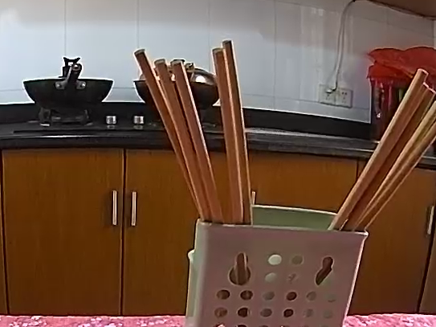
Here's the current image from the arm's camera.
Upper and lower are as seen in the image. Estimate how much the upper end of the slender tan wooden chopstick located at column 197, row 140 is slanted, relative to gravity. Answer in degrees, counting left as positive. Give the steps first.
Ends: upper column 175, row 59; lower column 217, row 222
Axis, lower to upper (right, down, forward): (-0.18, -0.85, -0.49)
Up: (0.08, -0.99, -0.10)
Result: 17
